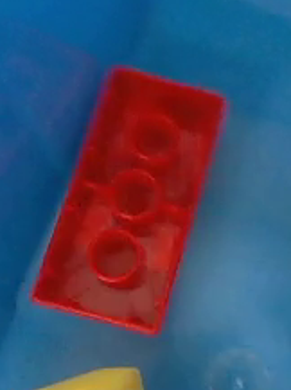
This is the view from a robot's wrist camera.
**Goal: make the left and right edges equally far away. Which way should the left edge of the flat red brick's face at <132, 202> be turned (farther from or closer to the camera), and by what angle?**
Turn it 5 deg closer to the camera.

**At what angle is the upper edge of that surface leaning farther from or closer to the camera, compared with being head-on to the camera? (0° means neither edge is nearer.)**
11 deg farther from the camera.

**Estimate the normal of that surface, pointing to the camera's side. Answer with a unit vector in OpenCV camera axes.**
[-0.06, -0.19, -0.98]

